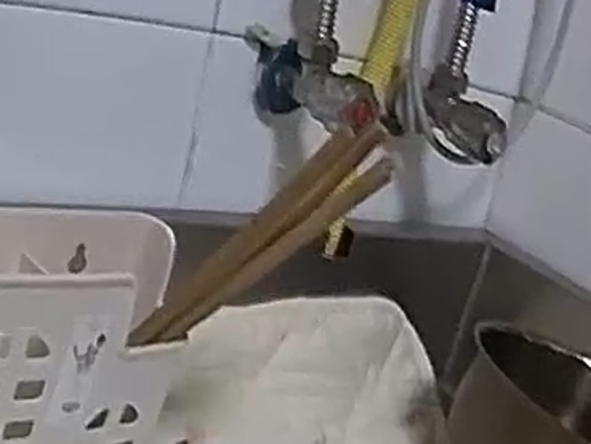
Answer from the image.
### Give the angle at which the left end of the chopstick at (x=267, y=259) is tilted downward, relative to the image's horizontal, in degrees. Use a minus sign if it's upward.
36

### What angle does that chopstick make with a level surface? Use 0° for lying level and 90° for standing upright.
53 deg

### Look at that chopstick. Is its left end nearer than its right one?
No

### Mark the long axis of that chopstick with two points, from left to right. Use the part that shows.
(x=136, y=351) and (x=394, y=163)

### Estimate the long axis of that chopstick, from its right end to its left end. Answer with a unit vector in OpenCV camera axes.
[-0.80, 0.57, 0.18]

